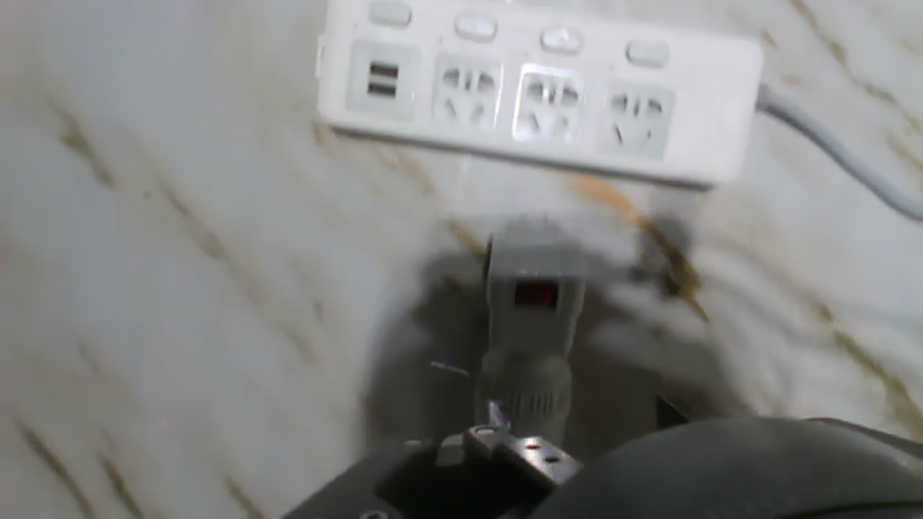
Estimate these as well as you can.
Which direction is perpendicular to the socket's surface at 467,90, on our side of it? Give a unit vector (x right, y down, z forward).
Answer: [-0.02, 0.15, -0.99]
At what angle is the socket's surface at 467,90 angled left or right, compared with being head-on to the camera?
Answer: 0°
